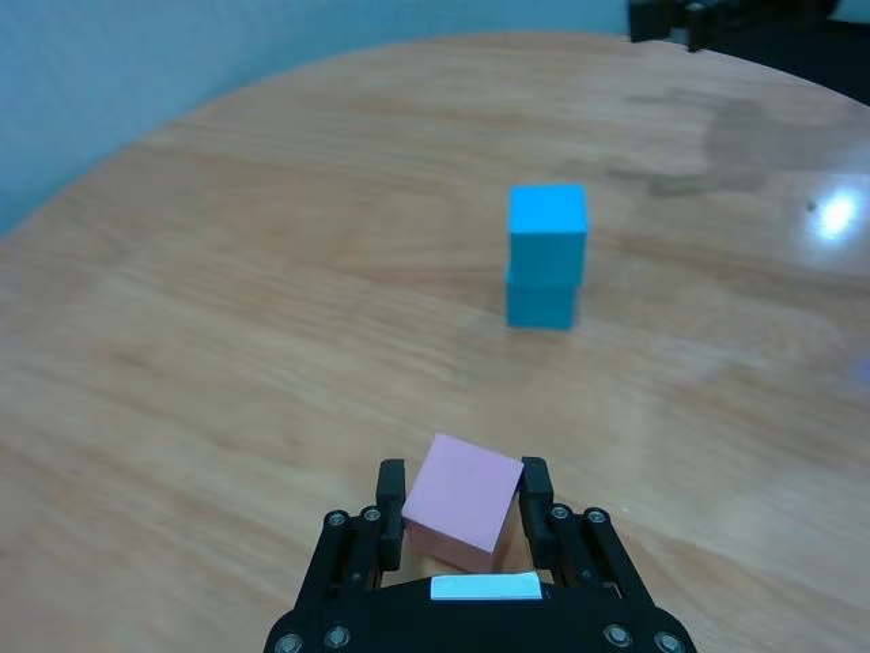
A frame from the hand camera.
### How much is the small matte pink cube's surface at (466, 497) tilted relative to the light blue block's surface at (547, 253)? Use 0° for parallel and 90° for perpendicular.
87 degrees

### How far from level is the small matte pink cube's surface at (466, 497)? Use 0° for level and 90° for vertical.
2 degrees

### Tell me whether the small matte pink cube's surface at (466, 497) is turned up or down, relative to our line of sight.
up

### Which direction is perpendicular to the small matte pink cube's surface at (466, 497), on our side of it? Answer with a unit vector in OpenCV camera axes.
(-0.13, -0.66, -0.74)

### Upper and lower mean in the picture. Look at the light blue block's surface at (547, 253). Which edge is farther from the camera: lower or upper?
lower

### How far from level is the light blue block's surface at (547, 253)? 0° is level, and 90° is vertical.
89 degrees

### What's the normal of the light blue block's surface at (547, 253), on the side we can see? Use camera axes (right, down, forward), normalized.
(-0.14, 0.79, -0.60)

